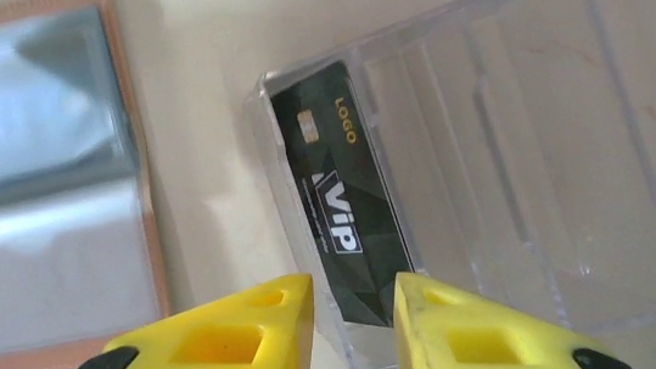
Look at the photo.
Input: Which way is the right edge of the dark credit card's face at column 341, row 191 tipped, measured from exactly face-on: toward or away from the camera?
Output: toward
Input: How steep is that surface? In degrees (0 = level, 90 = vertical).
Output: 27 deg
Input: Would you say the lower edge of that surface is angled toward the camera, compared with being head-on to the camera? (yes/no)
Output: no
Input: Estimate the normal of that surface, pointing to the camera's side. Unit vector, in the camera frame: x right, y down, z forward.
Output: x=-0.53, y=0.20, z=-0.82
